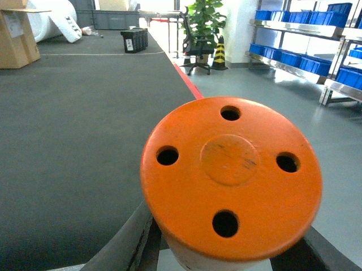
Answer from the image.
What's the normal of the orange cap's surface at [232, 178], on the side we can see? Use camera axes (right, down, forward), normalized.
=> (-0.08, -0.20, -0.98)
